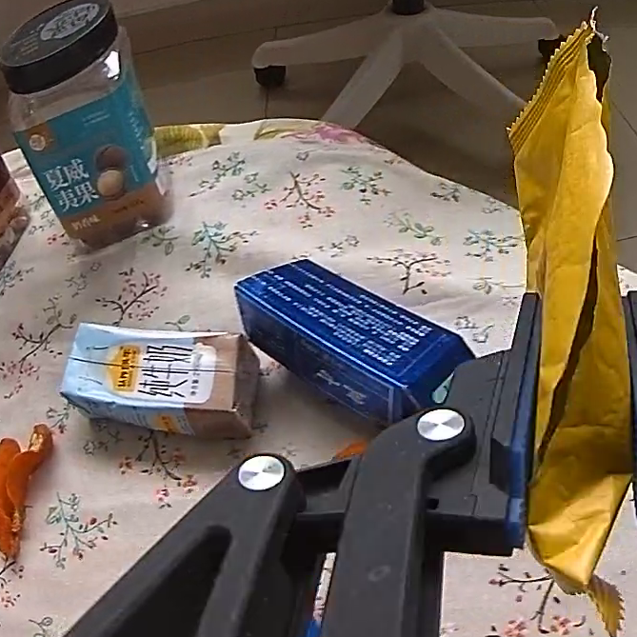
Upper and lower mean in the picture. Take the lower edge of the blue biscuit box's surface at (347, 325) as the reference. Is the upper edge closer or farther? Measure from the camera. Farther.
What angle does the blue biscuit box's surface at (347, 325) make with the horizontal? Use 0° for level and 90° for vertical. 24 degrees.
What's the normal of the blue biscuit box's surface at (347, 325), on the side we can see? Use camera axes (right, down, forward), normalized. [0.06, -0.81, -0.59]
